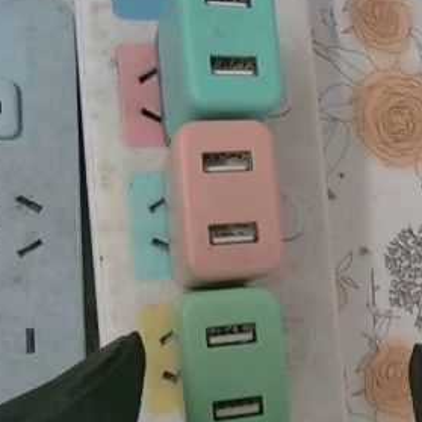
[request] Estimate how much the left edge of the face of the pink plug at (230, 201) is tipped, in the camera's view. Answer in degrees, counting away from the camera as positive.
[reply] -10
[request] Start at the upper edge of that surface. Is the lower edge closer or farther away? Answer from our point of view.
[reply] closer
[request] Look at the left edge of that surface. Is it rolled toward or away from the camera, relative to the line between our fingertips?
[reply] toward
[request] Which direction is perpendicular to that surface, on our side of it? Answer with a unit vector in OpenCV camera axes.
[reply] x=0.13, y=-0.15, z=-0.98
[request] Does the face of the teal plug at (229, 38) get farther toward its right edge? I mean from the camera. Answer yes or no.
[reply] yes
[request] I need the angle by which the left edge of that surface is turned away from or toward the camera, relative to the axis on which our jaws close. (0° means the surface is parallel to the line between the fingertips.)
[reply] 17 degrees toward
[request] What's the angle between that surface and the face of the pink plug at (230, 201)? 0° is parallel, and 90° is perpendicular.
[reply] 3 degrees
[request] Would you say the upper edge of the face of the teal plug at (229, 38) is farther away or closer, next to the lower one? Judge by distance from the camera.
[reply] farther away
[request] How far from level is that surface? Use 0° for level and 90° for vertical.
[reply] 3 degrees
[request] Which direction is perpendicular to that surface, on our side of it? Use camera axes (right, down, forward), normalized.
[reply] x=0.18, y=-0.16, z=-0.97
